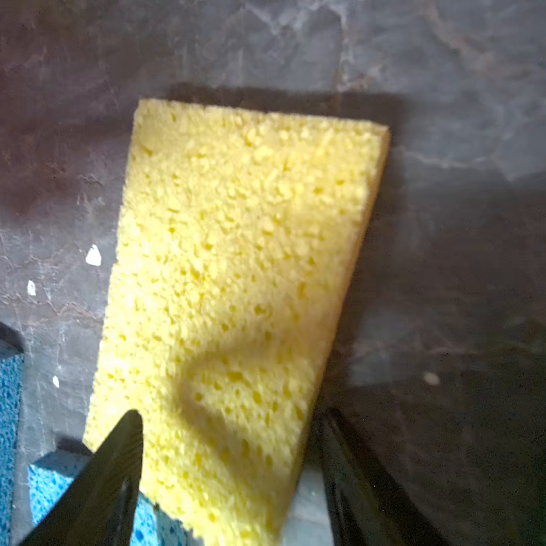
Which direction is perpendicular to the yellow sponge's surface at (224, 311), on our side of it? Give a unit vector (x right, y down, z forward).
x=-0.37, y=0.12, z=-0.92

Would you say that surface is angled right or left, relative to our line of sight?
Left

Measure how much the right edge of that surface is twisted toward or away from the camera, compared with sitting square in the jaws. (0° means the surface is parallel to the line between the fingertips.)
30 deg toward

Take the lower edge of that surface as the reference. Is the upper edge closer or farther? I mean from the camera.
Closer

